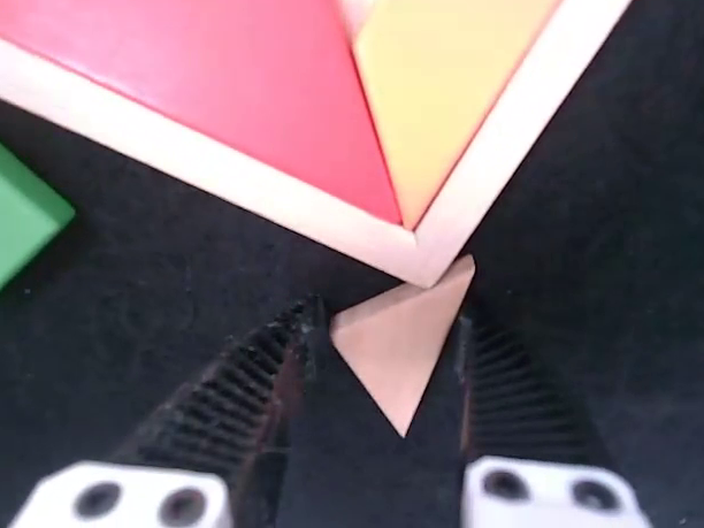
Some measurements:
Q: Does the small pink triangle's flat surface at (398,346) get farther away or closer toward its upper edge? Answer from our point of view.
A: Closer.
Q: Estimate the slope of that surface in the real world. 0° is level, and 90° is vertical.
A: 3°.
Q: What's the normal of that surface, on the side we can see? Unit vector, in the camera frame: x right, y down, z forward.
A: x=-0.03, y=0.46, z=-0.89
